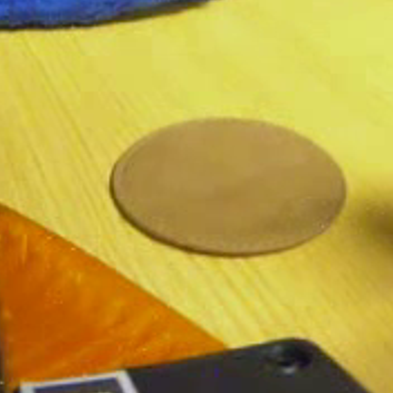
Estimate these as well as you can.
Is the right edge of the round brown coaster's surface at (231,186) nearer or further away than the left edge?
further away
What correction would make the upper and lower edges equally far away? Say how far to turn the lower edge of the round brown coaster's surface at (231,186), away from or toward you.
turn it 49 degrees away from me
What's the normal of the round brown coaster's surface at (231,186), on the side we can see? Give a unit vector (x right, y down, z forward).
[0.15, -0.73, -0.66]
